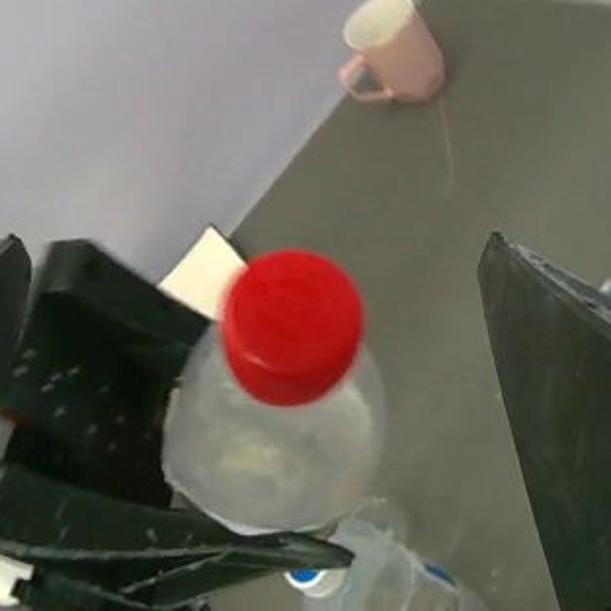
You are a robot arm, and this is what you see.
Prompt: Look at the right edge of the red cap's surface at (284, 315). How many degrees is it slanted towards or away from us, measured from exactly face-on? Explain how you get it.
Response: Normal (right, down, forward): x=0.02, y=-0.40, z=-0.92
Result: 0°

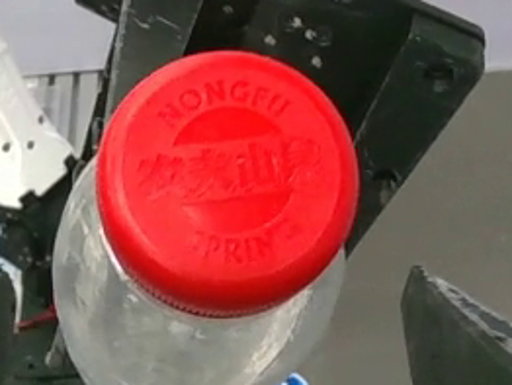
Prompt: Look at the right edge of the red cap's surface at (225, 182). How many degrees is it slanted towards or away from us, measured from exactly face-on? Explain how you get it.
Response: Normal (right, down, forward): x=0.04, y=-0.30, z=-0.95
Result: 0°

